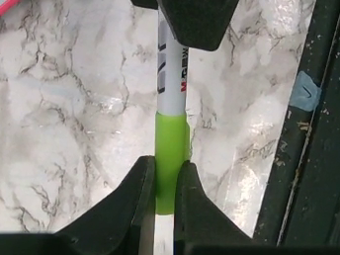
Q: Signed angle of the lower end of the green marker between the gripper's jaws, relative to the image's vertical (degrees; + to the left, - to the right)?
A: 2
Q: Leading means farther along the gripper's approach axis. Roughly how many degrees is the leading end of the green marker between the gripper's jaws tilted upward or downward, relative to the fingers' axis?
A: 63 degrees up
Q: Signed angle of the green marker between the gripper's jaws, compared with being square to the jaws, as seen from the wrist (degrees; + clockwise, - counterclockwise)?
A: 3
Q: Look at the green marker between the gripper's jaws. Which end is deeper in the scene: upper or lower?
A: lower
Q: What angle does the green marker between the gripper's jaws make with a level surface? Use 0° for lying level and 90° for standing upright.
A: 16 degrees
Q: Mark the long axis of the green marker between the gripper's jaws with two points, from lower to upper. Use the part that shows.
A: [168, 214] and [174, 10]
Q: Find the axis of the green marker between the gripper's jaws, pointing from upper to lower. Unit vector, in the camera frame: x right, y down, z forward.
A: [-0.03, 0.91, 0.41]
